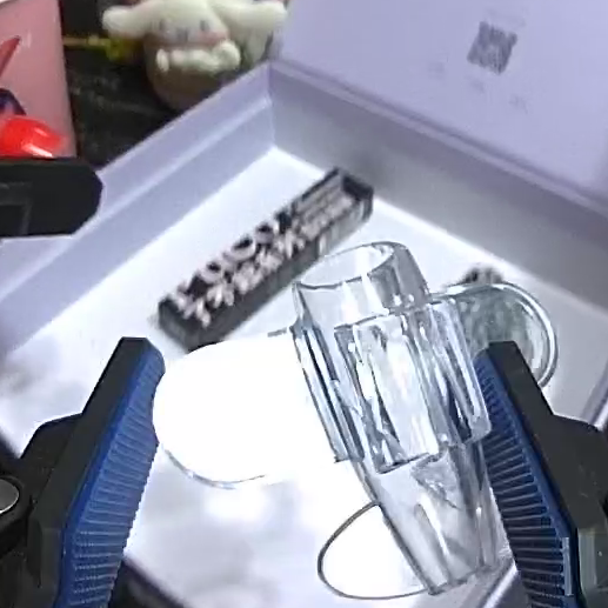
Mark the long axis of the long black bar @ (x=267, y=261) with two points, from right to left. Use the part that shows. (x=366, y=182) and (x=169, y=339)
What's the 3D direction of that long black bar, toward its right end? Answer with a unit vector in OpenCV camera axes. [0.67, -0.59, 0.45]
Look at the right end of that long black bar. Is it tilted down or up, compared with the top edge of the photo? up
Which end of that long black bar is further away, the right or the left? the right end
